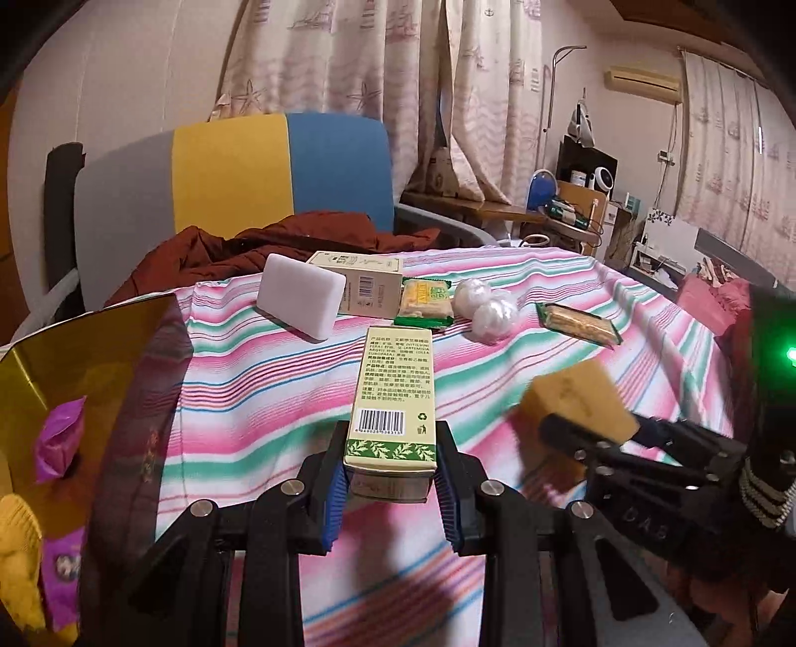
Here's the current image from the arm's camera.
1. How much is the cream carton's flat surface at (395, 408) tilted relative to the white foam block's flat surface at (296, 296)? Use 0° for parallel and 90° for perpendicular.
55°
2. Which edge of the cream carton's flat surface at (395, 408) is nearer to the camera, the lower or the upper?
the lower edge
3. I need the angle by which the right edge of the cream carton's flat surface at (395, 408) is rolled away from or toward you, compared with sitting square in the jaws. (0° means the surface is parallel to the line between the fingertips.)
0°
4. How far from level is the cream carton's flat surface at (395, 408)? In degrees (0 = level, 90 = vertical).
11°
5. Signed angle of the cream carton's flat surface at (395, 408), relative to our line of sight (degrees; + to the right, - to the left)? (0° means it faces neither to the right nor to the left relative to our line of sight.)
2
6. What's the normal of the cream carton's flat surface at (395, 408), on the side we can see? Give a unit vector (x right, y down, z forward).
[0.03, -0.77, -0.63]
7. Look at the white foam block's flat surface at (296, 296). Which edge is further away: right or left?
the left edge
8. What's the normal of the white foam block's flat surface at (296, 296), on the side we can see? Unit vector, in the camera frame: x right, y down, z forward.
[-0.44, -0.02, -0.90]
